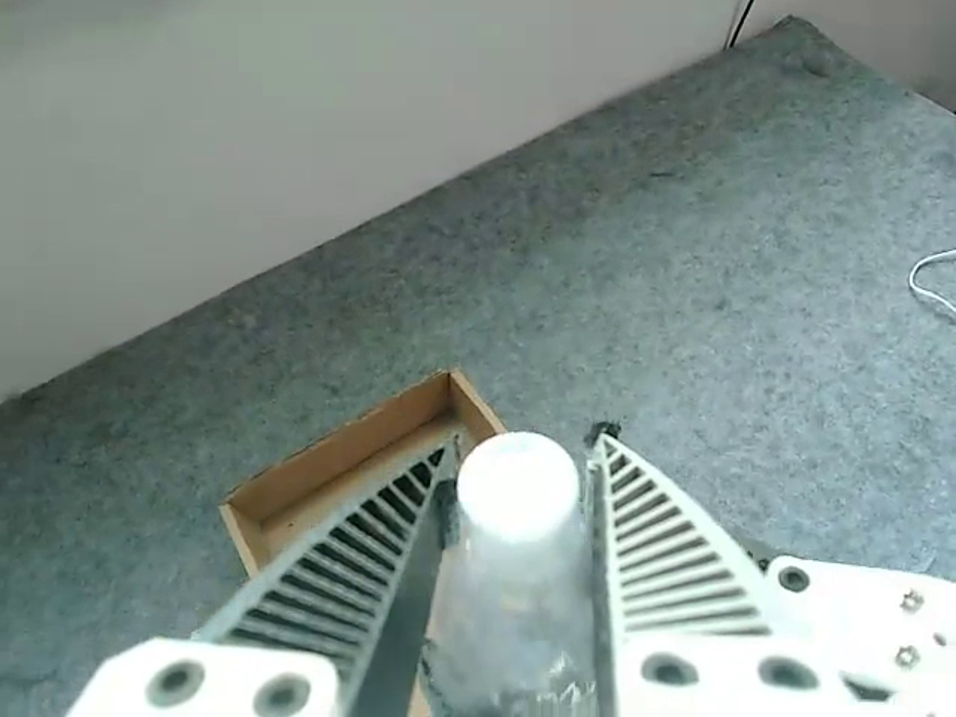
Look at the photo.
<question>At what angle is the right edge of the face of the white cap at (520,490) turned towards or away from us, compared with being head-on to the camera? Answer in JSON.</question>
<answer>{"direction": "towards", "degrees": 4}</answer>
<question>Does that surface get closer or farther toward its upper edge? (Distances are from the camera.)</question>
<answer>farther</answer>
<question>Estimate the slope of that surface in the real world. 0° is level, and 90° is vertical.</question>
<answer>14°</answer>
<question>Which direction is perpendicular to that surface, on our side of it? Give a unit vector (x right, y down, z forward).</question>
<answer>x=-0.10, y=-0.73, z=-0.67</answer>
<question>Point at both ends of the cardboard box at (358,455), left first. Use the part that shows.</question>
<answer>(230,542) and (474,377)</answer>
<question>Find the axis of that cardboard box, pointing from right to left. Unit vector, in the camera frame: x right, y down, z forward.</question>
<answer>x=-0.81, y=0.54, z=-0.23</answer>
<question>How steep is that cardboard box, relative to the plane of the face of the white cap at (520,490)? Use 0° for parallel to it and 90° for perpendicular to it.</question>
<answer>9°</answer>
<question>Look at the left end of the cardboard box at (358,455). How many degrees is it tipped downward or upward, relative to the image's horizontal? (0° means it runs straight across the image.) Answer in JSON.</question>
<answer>{"direction": "down", "degrees": 34}</answer>
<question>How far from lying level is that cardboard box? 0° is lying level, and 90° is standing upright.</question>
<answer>3°</answer>
